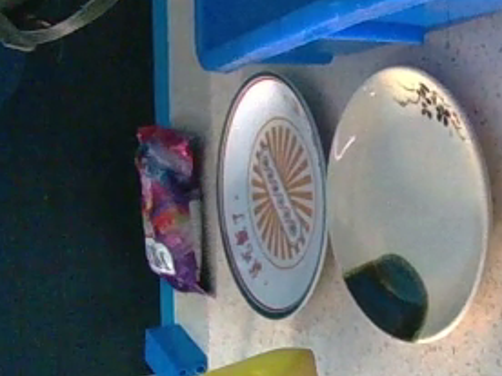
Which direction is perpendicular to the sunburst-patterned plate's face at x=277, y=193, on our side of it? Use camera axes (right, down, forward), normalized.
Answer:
[-0.91, 0.06, -0.42]
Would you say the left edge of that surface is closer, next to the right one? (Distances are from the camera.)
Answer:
No.
